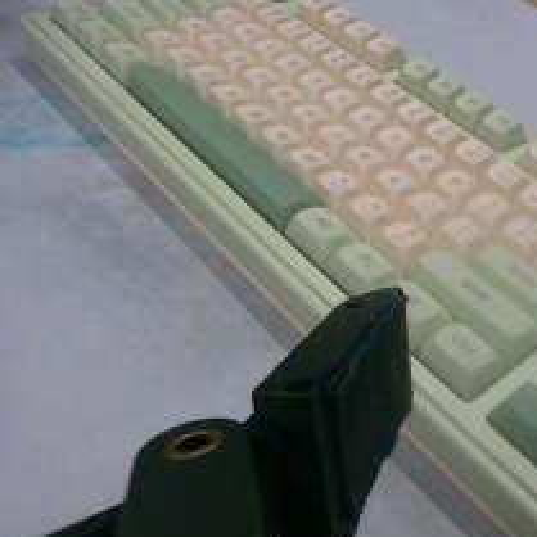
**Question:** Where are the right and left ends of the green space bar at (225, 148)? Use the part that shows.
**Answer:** (301, 217) and (134, 66)

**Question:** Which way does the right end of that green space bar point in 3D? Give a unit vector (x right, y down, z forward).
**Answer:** x=0.49, y=0.55, z=-0.68

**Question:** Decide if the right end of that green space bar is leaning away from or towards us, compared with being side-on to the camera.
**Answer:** towards

